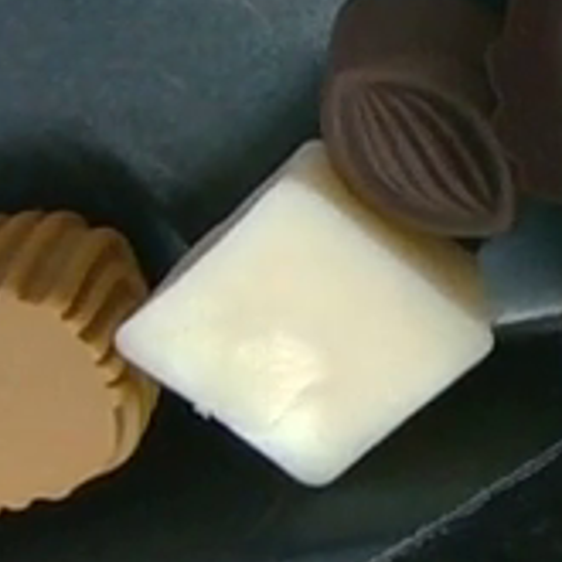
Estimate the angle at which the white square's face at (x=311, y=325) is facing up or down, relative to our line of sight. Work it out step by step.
Normal (right, down, forward): (-0.15, 0.48, -0.87)
Result: down by 30 degrees
